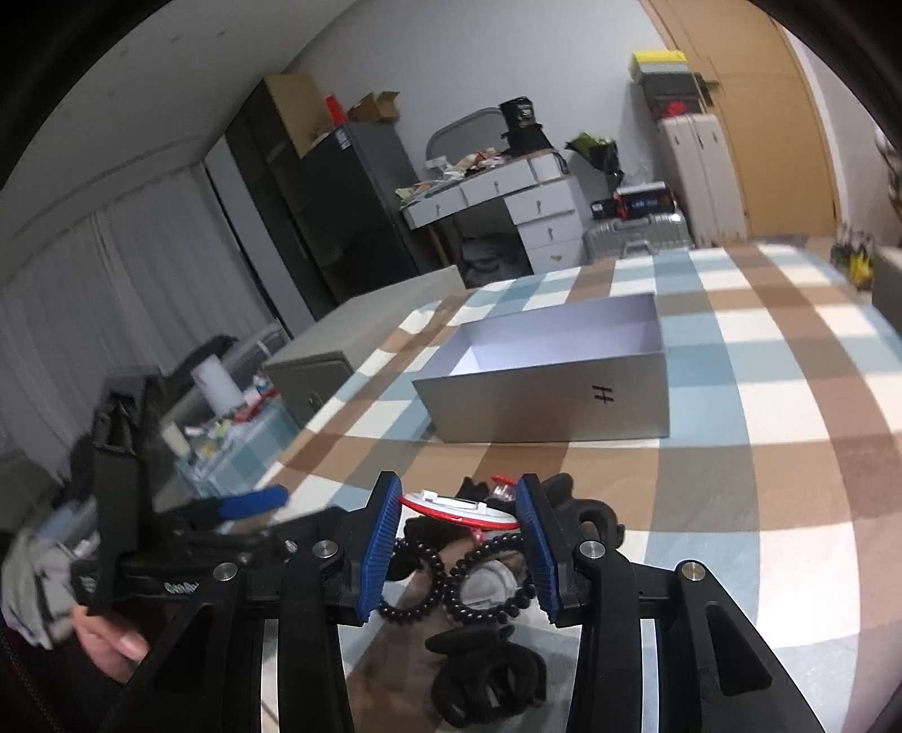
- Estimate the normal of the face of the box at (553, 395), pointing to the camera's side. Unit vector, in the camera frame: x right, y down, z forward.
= [-0.43, 0.54, -0.72]
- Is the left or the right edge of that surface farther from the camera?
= left
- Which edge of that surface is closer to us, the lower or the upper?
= upper
